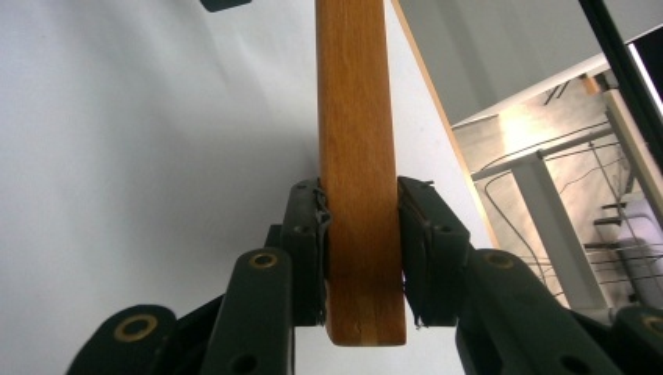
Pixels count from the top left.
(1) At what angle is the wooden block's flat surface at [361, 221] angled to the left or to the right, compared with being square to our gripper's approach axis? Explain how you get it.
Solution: Normal (right, down, forward): [0.02, -0.19, -0.98]
Fingers: [-0.01, -0.31, 0.95]
Result: To the right by 1 deg.
